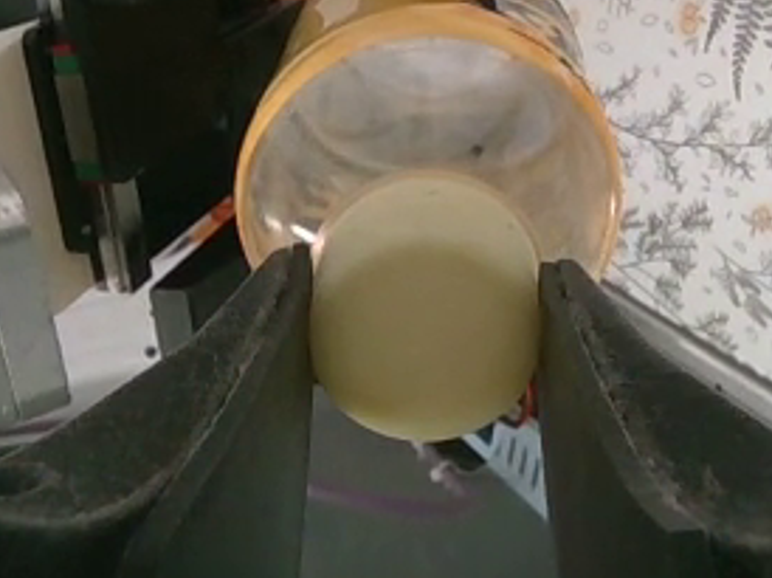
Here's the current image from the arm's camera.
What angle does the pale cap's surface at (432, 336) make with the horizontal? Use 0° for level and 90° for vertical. 58 degrees
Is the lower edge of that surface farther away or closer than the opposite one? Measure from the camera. farther away
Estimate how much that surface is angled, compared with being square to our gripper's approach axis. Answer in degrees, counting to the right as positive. 2
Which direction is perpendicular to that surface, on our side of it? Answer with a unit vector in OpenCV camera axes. x=-0.02, y=0.34, z=-0.94
